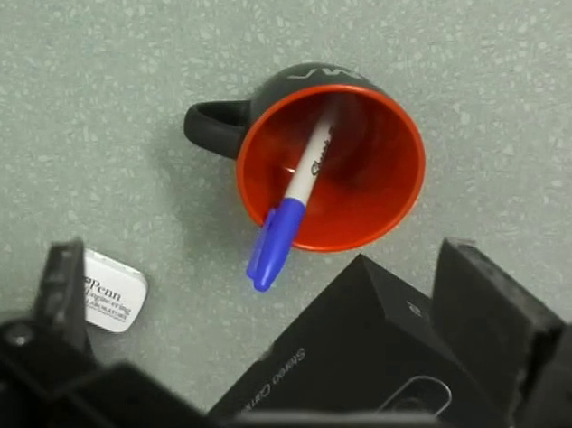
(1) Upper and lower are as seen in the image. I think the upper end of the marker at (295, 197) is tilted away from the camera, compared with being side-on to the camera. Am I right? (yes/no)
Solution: Yes
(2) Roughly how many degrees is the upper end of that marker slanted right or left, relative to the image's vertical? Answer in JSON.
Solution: {"direction": "right", "degrees": 24}
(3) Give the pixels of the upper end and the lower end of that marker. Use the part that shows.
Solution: (336, 103) and (254, 288)
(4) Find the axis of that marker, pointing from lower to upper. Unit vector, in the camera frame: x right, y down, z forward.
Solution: x=0.35, y=-0.81, z=0.47
